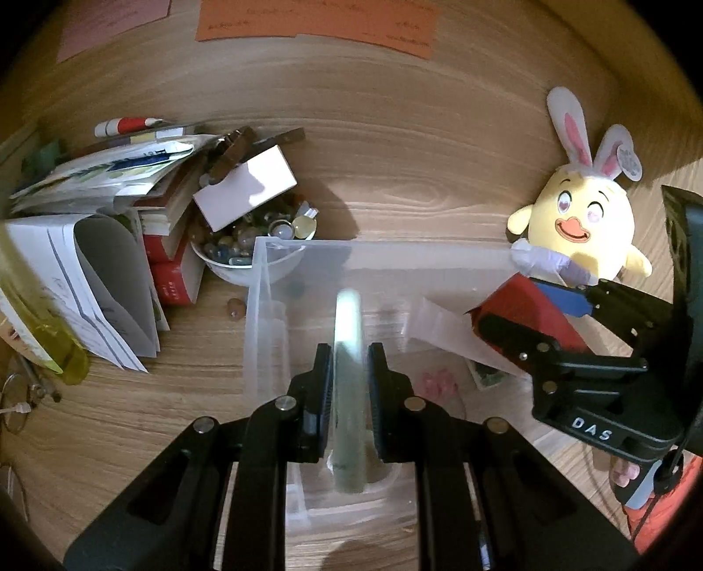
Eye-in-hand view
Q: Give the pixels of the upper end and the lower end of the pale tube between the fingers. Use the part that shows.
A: [348, 289] and [350, 492]
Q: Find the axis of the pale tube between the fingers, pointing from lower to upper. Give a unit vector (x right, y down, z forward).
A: x=-0.01, y=-0.87, z=0.50
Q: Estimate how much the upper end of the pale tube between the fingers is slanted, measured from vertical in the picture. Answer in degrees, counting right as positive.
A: -1
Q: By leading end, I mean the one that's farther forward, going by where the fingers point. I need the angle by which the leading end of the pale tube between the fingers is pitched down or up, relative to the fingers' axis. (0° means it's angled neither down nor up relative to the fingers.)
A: Up by 45°.
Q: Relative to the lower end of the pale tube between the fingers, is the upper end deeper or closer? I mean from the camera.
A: Deeper.
